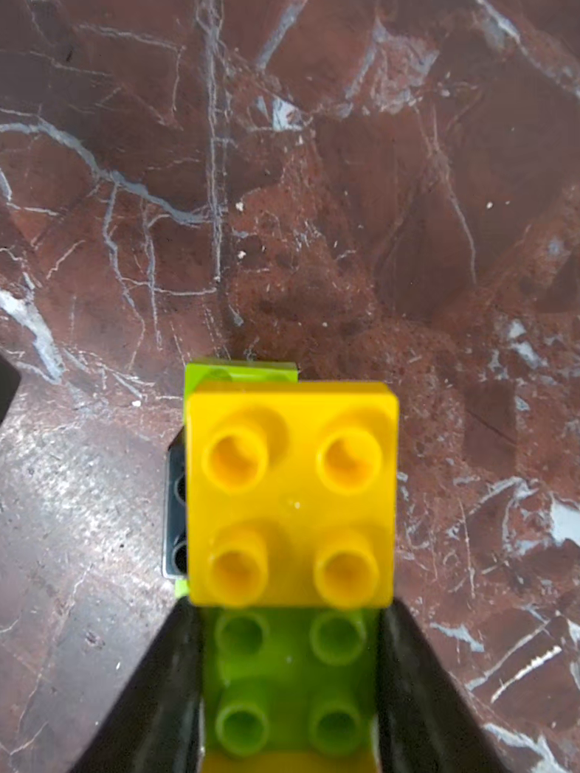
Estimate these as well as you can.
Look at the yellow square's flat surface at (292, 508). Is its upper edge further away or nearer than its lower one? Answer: Nearer.
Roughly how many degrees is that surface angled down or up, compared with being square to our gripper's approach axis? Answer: 24 deg up.
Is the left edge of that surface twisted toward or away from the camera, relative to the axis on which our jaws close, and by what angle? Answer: 1 deg toward.
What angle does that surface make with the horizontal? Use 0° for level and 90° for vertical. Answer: 1 deg.
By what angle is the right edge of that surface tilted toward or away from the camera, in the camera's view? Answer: 1 deg away.
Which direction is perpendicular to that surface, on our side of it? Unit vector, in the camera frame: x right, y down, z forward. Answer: (0.02, 0.15, -0.99)
